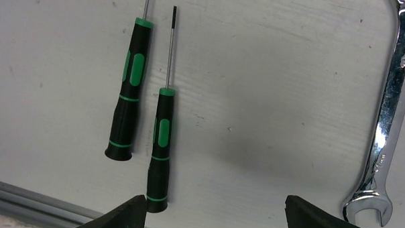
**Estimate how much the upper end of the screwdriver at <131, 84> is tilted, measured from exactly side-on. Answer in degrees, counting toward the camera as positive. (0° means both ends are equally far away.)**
14

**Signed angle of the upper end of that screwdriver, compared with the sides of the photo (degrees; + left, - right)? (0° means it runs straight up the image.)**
-11

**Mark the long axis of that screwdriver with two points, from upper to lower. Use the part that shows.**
<148, 0> and <117, 160>

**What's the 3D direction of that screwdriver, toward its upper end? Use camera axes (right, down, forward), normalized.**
(0.30, -0.92, -0.26)

